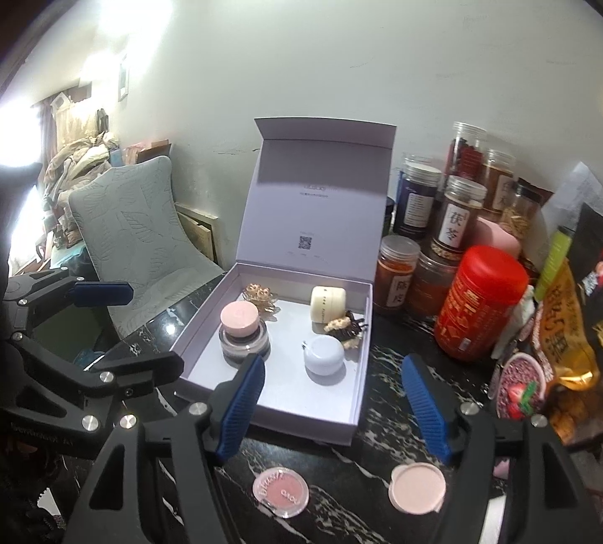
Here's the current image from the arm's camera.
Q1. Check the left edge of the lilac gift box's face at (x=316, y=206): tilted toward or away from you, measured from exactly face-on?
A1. Away from me

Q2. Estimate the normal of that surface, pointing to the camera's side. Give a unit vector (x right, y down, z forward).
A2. [-0.22, -0.02, -0.97]

